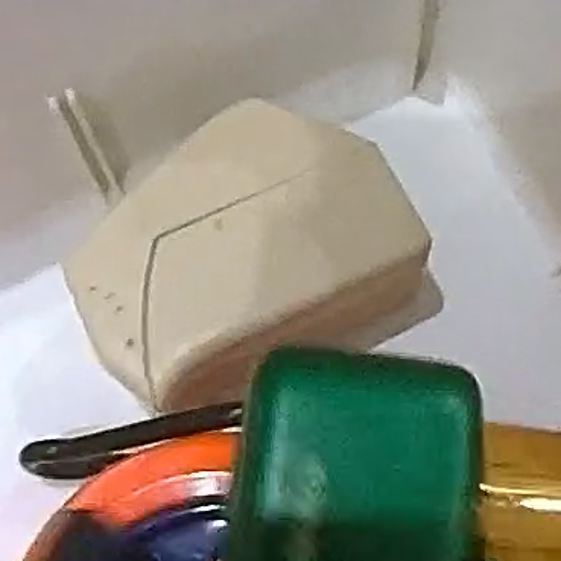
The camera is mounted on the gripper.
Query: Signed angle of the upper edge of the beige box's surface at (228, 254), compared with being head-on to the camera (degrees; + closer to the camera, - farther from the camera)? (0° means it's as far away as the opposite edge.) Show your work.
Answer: Normal (right, down, forward): x=-0.04, y=-0.37, z=-0.93
Result: -23
